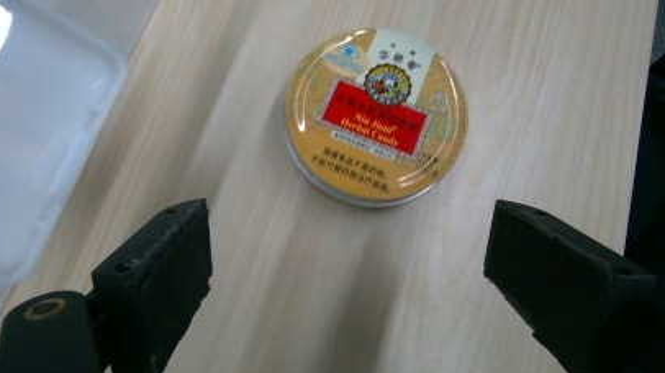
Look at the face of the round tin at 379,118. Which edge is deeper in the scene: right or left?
The right edge.
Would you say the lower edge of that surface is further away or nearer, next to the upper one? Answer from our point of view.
Nearer.
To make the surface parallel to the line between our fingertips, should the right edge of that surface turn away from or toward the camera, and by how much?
Turn it toward the camera by 2°.
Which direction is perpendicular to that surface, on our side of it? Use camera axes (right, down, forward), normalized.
x=0.07, y=-0.22, z=-0.97
